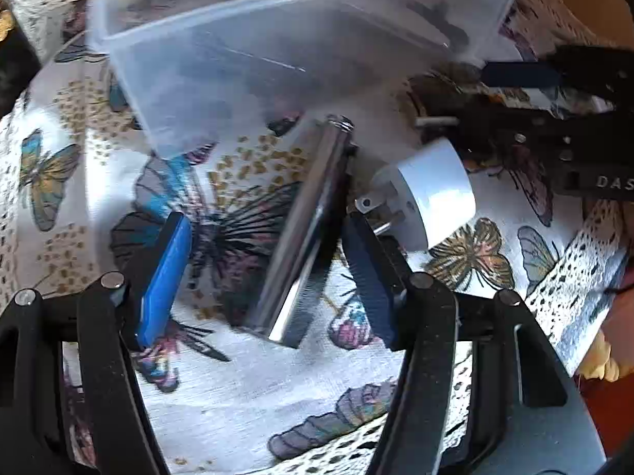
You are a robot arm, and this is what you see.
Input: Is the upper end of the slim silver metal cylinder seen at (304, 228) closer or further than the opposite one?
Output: Further
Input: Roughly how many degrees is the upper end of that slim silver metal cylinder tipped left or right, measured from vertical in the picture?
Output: Right by 20°
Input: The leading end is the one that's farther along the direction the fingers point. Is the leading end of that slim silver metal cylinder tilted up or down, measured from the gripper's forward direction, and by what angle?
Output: Up by 38°
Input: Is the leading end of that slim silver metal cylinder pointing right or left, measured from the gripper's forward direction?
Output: Right
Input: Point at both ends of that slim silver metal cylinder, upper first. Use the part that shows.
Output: (341, 116) and (261, 336)
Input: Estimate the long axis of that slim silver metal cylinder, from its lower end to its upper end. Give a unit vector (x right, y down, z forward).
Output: x=0.29, y=-0.88, z=0.36
